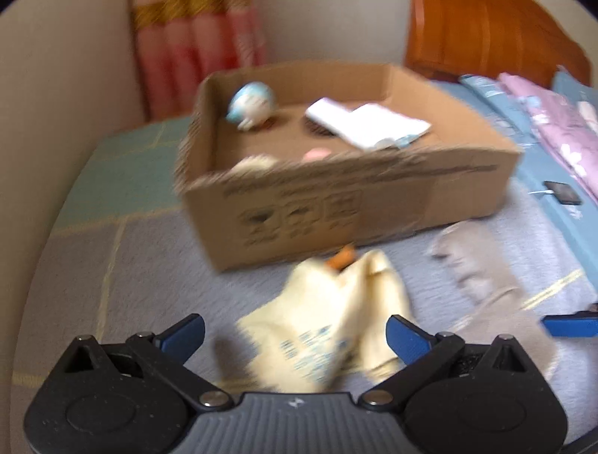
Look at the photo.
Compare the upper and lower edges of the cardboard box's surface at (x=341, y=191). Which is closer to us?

the upper edge

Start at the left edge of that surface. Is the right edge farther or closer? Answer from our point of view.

farther

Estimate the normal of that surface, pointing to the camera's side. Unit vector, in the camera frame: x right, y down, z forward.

[0.24, 0.69, -0.68]

